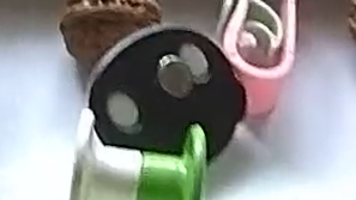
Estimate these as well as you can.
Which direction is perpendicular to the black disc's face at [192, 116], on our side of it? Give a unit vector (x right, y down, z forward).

(0.41, -0.30, -0.86)

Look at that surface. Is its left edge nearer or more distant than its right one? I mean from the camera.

Nearer

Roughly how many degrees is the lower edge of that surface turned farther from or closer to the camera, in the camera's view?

18 degrees closer to the camera

